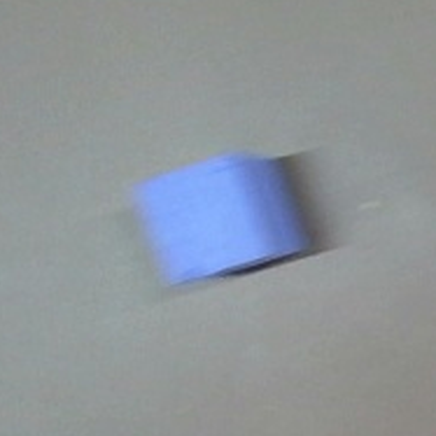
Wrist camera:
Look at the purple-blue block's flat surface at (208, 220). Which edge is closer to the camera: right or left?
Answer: The right edge.
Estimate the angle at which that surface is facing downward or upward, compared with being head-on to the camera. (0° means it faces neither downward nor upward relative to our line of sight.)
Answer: 4 deg downward.
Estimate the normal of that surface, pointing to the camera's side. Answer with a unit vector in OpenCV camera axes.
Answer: x=-0.41, y=0.06, z=-0.91
